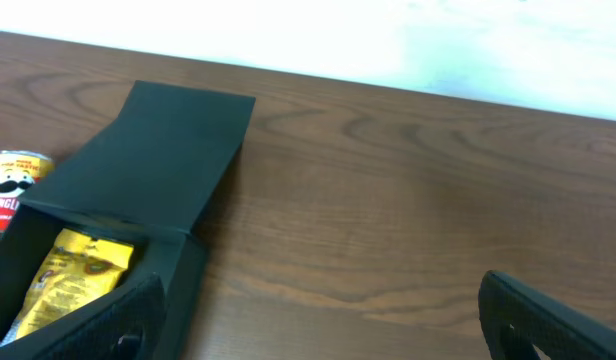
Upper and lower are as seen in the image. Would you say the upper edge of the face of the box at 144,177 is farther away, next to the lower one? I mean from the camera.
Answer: Yes.
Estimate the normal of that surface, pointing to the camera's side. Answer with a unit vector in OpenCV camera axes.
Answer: (0.08, -0.74, -0.66)
